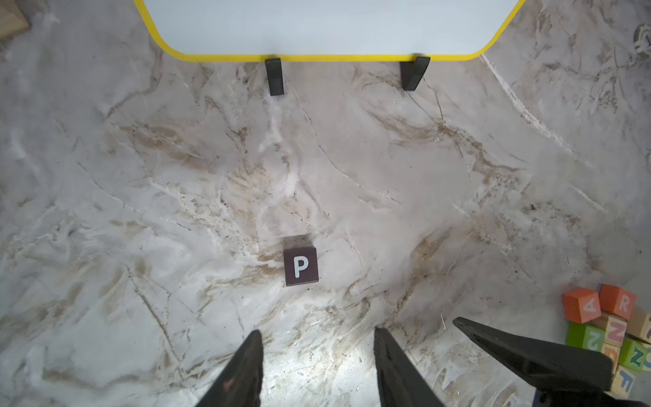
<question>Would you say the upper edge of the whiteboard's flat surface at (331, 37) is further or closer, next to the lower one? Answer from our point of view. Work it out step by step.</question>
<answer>Normal (right, down, forward): x=0.16, y=0.90, z=-0.40
Result: Closer</answer>
